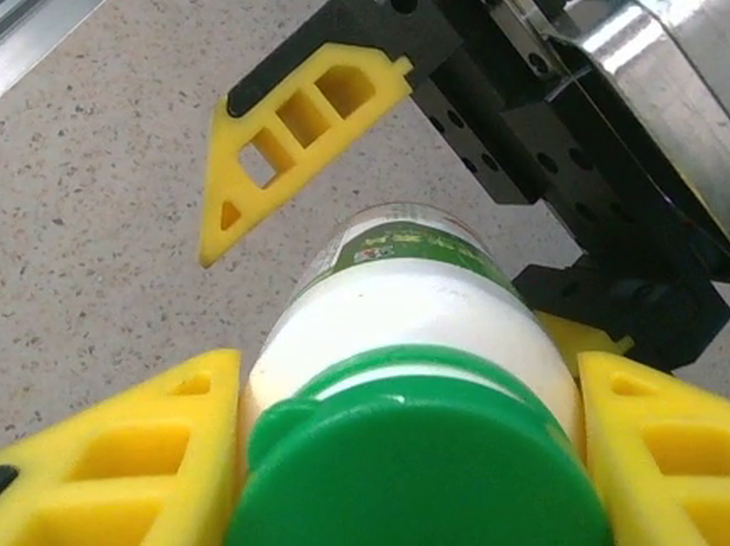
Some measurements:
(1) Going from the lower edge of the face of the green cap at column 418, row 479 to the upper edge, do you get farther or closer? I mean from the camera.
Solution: Closer.
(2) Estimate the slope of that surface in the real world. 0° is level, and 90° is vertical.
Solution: 35°.
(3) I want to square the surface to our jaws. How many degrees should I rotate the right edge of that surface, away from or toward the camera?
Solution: Turn it 2° toward the camera.
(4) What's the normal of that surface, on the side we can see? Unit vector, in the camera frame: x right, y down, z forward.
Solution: x=-0.03, y=0.15, z=-0.99
